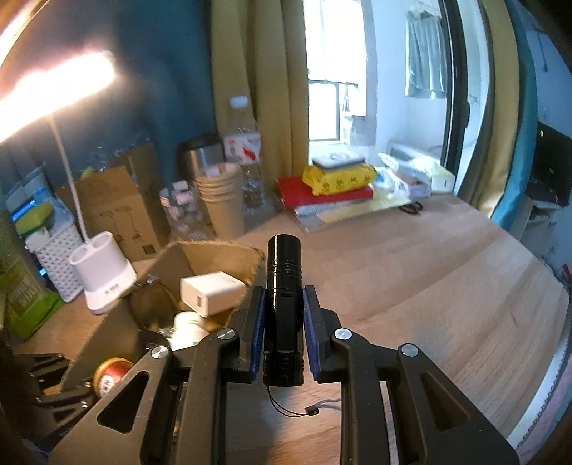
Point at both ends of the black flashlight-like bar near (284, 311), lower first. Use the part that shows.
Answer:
(283, 386) and (285, 234)
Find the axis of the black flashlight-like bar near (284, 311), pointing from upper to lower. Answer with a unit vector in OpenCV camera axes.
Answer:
x=-0.01, y=0.81, z=-0.59
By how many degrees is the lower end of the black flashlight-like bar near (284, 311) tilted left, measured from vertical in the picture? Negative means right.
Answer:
1
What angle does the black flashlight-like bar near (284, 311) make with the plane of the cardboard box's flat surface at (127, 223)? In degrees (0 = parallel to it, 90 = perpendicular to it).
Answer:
65°.
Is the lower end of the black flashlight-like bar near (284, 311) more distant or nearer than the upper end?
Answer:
Nearer.
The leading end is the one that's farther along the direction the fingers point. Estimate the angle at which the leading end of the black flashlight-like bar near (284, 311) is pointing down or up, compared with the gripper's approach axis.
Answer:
39° up.
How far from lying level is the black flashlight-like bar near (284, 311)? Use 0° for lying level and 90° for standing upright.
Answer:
19°.
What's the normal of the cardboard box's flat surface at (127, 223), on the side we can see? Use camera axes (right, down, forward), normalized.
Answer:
x=0.26, y=0.53, z=-0.81
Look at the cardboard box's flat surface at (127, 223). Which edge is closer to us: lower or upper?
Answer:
Upper.
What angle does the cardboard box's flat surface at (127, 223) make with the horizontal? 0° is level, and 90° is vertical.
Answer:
90°.
